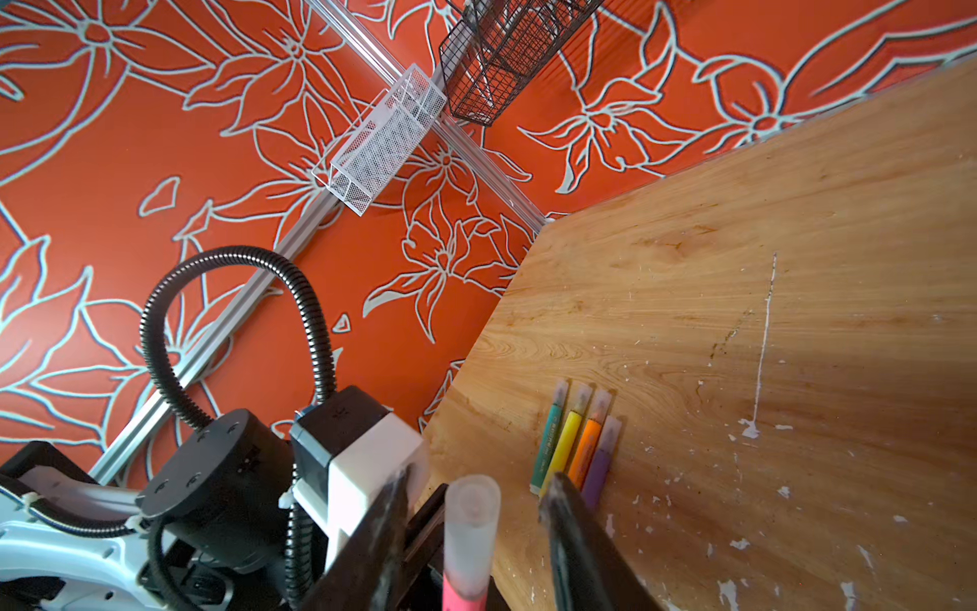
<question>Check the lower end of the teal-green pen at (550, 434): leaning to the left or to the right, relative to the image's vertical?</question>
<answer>left</answer>
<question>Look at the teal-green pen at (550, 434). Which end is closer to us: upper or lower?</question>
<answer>lower</answer>
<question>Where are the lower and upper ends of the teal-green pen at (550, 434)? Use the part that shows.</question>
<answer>(534, 494) and (564, 379)</answer>
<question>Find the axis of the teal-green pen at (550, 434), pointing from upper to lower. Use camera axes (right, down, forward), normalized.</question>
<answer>x=-0.36, y=0.74, z=-0.56</answer>
